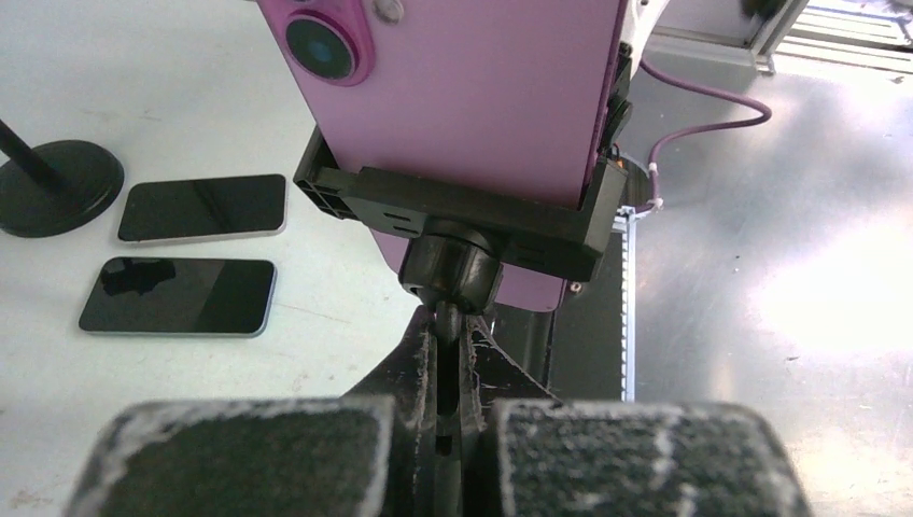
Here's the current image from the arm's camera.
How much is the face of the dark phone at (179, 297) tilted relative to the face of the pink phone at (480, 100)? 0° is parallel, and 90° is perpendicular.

89°

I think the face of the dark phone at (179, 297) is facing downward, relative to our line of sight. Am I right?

no

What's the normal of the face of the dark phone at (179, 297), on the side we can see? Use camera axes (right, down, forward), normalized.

(0.05, -0.53, -0.85)

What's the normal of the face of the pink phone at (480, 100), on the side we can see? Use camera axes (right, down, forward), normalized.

(-0.26, 0.82, -0.50)

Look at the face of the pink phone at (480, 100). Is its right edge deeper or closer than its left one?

closer

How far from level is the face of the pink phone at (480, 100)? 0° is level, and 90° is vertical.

89°

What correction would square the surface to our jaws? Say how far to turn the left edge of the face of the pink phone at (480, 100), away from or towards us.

turn it 15° towards us

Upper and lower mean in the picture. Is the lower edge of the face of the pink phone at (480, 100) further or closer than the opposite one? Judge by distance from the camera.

further

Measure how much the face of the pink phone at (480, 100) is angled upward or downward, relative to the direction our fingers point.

8° down

